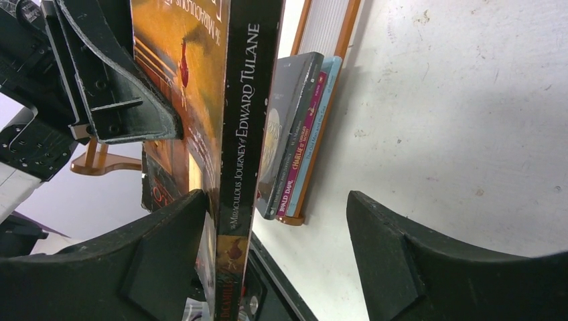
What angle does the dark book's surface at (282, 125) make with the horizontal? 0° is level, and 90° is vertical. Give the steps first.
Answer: Normal (right, down, forward): (-0.88, -0.21, -0.43)
Up: (-0.89, -0.21, -0.40)
Result: 2 degrees
